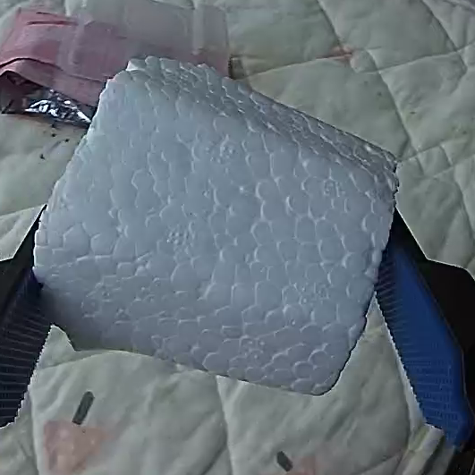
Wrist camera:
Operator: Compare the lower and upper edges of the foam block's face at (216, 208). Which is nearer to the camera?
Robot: lower
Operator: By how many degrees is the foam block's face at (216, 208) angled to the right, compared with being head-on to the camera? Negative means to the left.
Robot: 8
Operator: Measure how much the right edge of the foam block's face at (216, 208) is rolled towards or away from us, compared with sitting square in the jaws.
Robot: 7 degrees away
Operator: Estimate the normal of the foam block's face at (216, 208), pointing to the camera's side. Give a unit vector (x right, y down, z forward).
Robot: (0.17, -0.10, -0.98)
